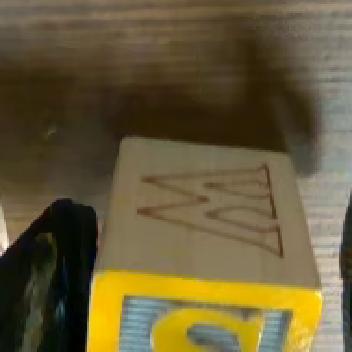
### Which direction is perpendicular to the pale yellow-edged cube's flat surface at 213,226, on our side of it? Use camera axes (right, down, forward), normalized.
[0.08, -0.79, -0.61]

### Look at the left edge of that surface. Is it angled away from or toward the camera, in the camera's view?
Toward the camera.

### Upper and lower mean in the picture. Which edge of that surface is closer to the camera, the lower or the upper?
The lower edge.

